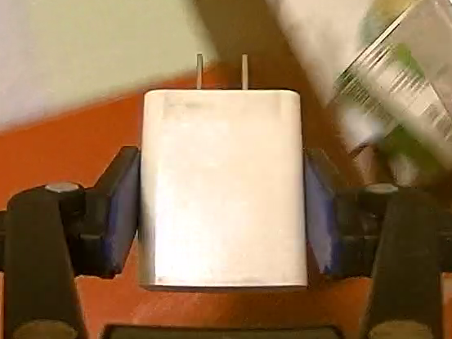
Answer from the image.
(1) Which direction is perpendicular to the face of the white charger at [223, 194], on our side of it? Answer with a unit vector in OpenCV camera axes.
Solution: [-0.01, -0.27, -0.96]
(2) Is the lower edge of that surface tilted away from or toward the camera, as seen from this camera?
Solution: toward the camera
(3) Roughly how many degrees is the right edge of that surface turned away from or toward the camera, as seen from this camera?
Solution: toward the camera by 1°
